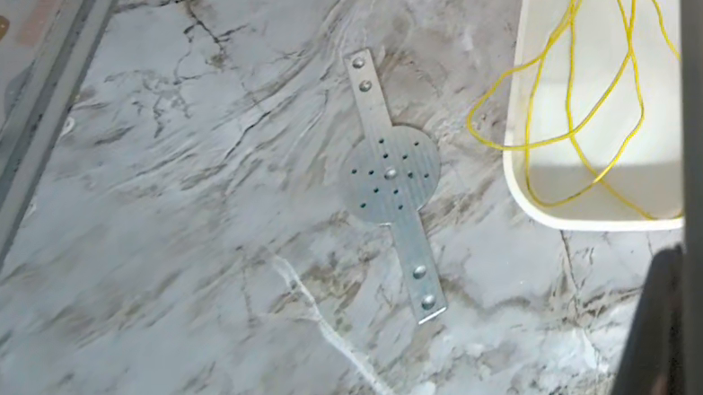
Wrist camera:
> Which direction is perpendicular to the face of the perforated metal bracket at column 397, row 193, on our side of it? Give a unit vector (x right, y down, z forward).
x=-0.24, y=-0.22, z=-0.95
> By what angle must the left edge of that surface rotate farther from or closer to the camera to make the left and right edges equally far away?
turn it 11 degrees closer to the camera
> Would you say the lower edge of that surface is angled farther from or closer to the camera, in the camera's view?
closer
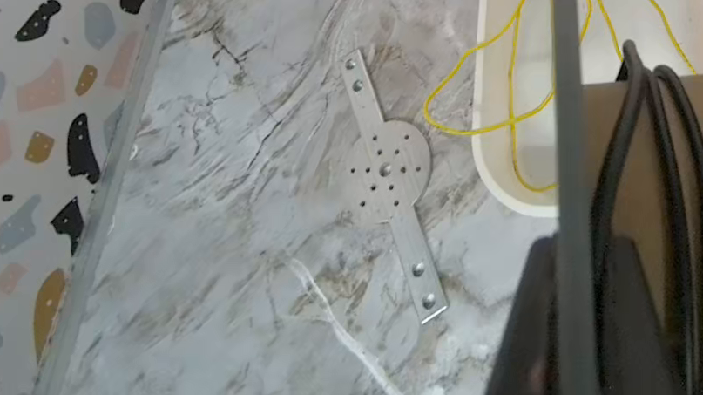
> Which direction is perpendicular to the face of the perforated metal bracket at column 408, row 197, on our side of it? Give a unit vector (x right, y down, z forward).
x=-0.45, y=-0.19, z=-0.87
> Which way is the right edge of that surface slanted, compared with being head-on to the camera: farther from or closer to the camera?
closer
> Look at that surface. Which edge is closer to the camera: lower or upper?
lower
